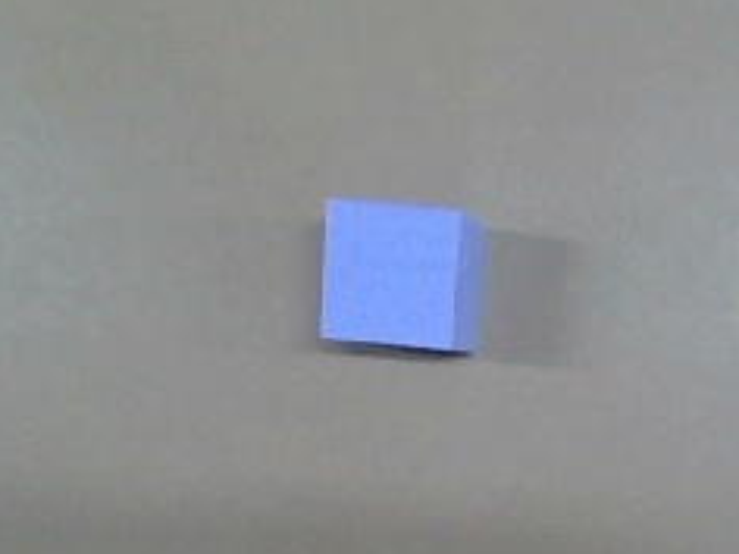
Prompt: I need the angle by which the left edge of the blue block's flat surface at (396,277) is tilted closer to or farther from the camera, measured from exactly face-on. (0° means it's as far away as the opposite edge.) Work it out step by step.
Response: Normal (right, down, forward): [-0.26, -0.05, -0.96]
Result: Farther by 14°.

